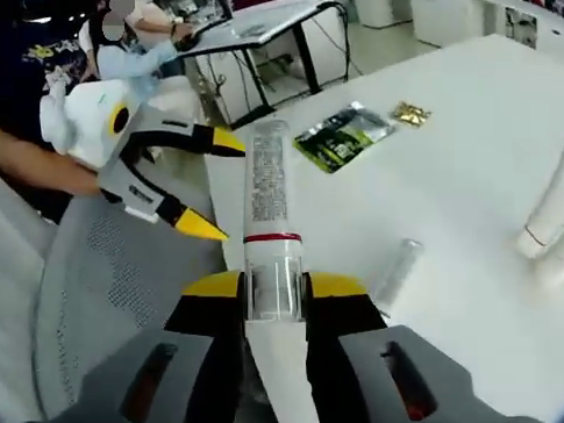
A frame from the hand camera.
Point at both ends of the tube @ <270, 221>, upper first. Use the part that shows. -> <265, 120> and <276, 321>
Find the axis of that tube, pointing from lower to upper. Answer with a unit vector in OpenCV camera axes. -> (-0.07, -0.91, 0.40)
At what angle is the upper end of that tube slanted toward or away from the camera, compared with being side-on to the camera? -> away by 26°
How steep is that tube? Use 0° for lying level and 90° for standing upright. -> 13°
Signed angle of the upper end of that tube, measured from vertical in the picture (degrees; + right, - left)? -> -3
